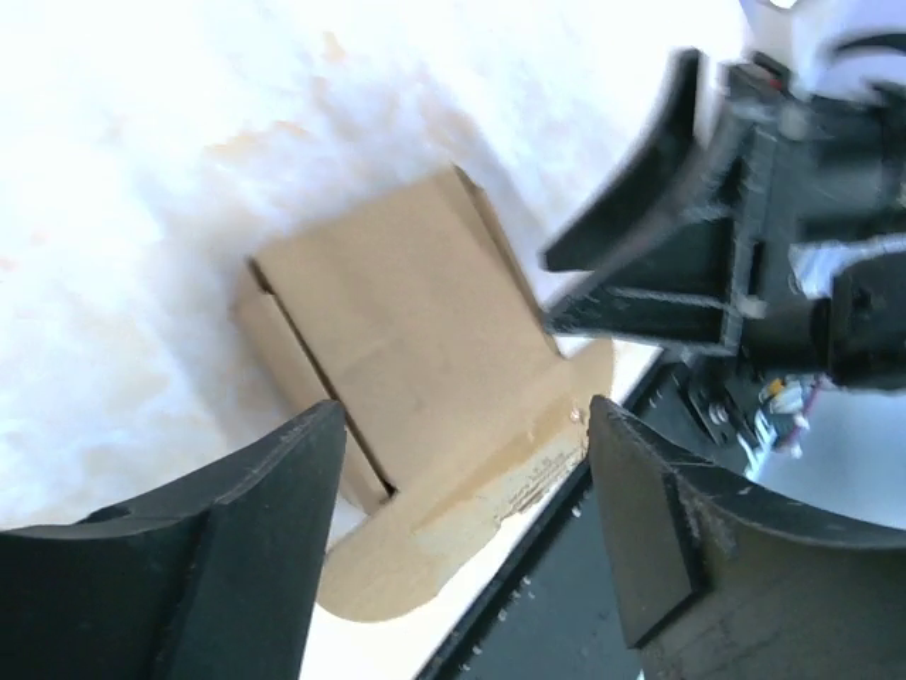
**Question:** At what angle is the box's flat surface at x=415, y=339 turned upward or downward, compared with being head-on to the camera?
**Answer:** 11 deg up

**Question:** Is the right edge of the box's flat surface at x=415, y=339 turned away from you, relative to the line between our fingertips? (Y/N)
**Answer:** Y

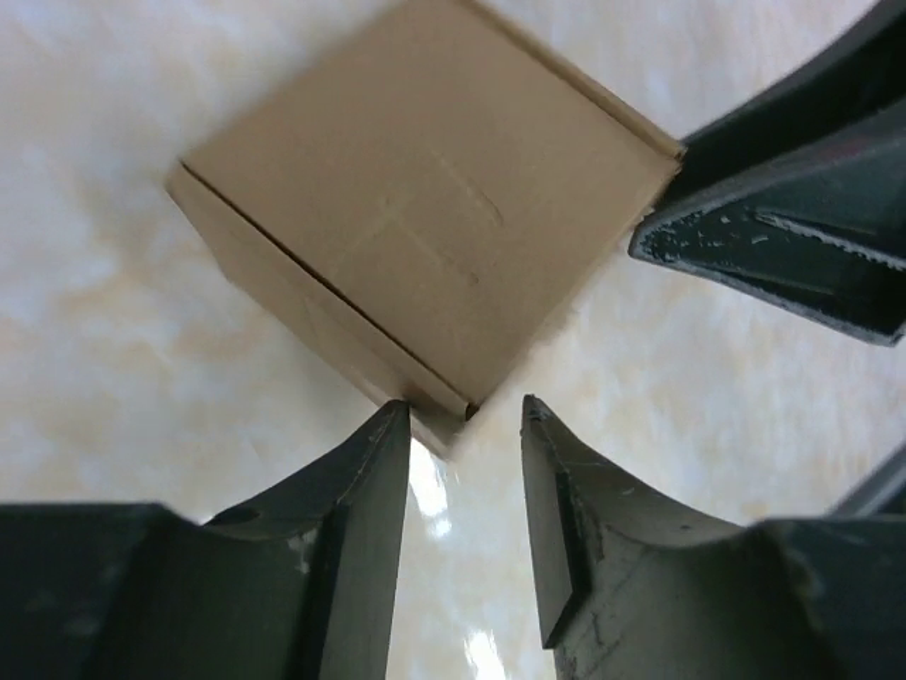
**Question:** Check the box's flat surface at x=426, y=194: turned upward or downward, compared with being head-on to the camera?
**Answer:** up

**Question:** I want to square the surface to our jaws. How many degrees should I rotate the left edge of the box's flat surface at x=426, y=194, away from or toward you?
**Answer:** turn it 8 deg away from me

